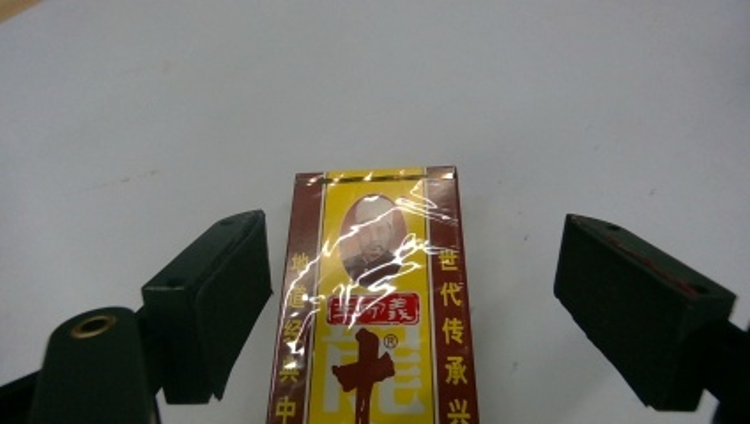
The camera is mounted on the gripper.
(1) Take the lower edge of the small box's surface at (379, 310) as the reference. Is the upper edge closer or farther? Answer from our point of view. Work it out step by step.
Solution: Normal (right, down, forward): (-0.10, -0.44, -0.89)
Result: farther
